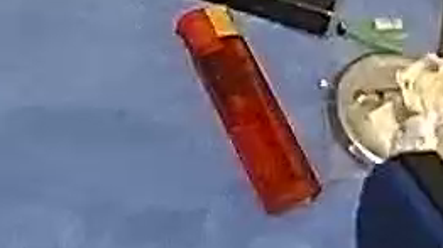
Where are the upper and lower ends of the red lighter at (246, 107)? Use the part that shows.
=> (195, 7) and (296, 207)
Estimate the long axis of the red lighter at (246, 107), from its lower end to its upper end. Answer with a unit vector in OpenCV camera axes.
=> x=-0.42, y=-0.84, z=0.34
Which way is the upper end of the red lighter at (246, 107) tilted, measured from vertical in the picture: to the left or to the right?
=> to the left
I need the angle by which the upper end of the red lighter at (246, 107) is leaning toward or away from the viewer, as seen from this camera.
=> away from the viewer by 20 degrees
